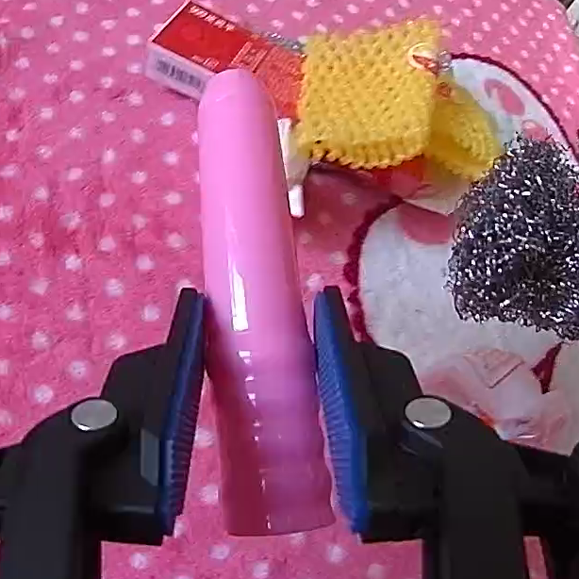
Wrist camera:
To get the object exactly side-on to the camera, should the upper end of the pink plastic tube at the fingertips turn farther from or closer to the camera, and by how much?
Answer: turn it closer to the camera by 19°
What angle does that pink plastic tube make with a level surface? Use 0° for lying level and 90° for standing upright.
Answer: 5°
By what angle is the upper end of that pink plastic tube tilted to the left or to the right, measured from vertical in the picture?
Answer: left by 6°
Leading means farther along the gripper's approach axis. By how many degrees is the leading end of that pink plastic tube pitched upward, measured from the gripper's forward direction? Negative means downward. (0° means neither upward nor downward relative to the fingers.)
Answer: 45
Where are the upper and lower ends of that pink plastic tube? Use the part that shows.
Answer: (231, 70) and (280, 533)
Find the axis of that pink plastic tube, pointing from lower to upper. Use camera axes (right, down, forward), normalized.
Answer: [-0.12, -0.95, 0.29]
